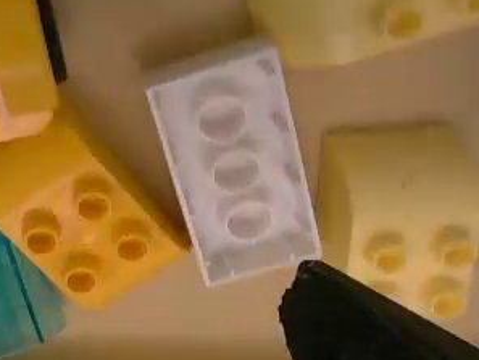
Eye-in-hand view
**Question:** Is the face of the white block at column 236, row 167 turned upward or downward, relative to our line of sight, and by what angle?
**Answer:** 30° downward

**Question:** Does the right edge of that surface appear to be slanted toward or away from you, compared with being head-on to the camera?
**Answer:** Away from me

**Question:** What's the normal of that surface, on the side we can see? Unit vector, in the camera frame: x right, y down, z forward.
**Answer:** [0.32, 0.49, -0.81]

